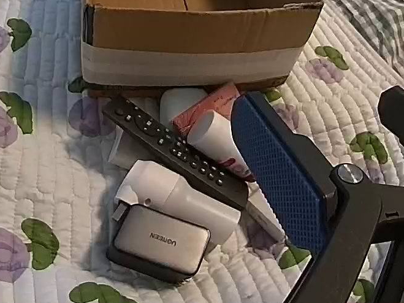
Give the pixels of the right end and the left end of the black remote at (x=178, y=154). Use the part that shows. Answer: (x=249, y=203) and (x=108, y=102)
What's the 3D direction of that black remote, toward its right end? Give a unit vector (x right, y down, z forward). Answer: [0.80, 0.58, 0.16]
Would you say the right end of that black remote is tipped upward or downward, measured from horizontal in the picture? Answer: downward
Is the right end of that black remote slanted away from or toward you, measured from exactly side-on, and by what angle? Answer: 7° away from me
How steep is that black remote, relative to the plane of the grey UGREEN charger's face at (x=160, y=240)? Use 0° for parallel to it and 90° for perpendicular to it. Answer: 11°
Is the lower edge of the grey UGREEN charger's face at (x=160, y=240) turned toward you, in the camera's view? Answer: yes
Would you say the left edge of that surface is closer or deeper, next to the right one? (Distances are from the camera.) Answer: closer
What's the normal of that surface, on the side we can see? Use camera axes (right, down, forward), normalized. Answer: [0.30, -0.51, -0.81]
